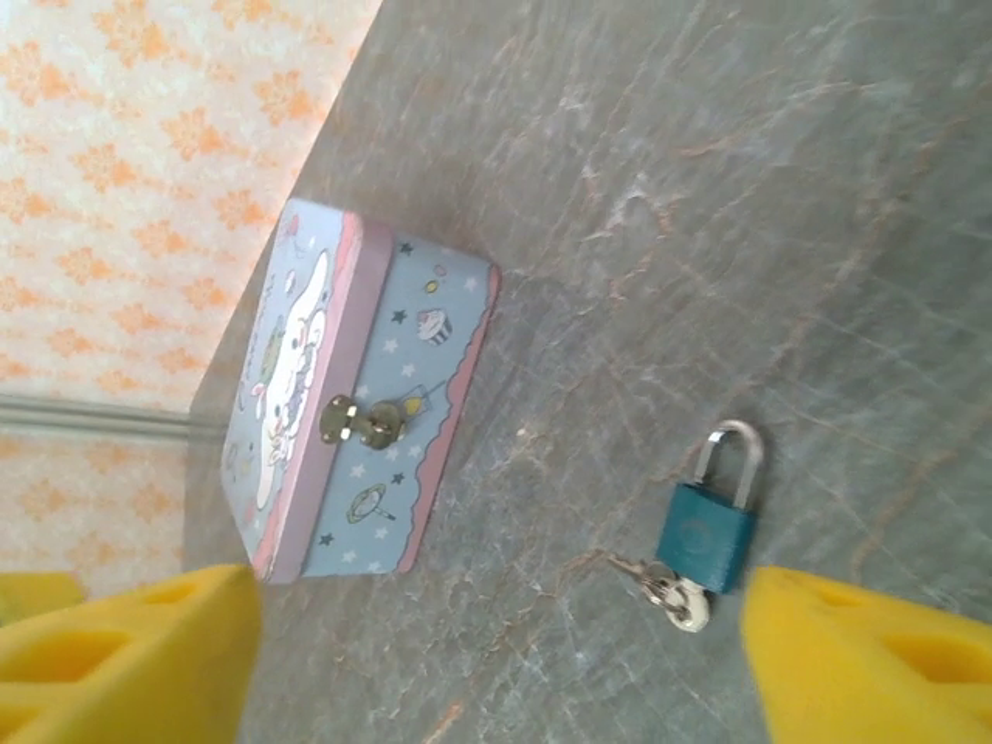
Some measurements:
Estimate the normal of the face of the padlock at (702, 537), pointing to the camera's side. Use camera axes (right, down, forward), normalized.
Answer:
(-0.73, -0.10, -0.68)
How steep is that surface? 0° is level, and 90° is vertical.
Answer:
7 degrees
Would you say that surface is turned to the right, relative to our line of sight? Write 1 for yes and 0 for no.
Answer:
0
